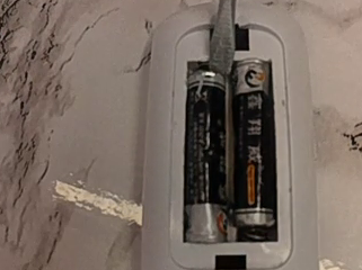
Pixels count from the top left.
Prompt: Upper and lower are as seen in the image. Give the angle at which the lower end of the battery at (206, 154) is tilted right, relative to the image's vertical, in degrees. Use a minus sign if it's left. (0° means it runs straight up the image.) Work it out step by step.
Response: Ends: lower (203, 242); upper (209, 67)
Result: -2

